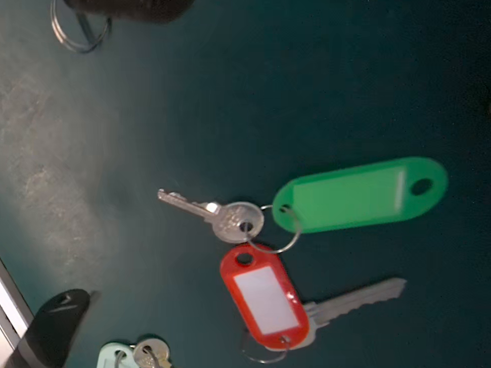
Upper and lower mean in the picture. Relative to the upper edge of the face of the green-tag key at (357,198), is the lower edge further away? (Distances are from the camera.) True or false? true
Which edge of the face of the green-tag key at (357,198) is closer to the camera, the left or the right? the left edge
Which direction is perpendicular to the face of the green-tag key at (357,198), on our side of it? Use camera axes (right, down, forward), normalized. (0.21, 0.30, -0.93)
